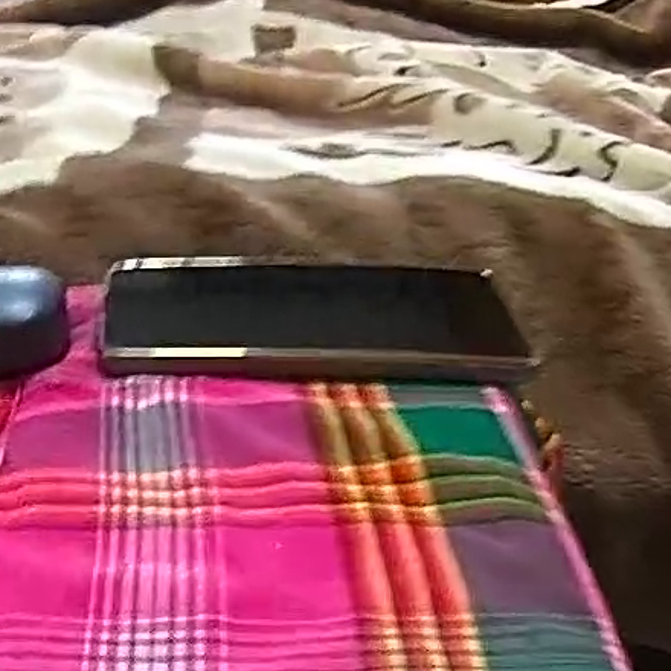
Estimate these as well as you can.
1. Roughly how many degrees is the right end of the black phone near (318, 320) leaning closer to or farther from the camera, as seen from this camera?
4 degrees farther from the camera
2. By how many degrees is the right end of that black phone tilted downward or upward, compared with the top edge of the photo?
3 degrees downward
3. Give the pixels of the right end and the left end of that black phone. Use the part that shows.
(537, 338) and (97, 316)
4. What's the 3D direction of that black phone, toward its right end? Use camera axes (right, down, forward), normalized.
x=1.00, y=0.03, z=0.09
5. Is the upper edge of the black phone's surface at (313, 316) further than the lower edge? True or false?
True
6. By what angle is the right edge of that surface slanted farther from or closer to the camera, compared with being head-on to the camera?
6 degrees farther from the camera
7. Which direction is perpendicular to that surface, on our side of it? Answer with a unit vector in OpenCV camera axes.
x=0.07, y=-0.85, z=-0.52
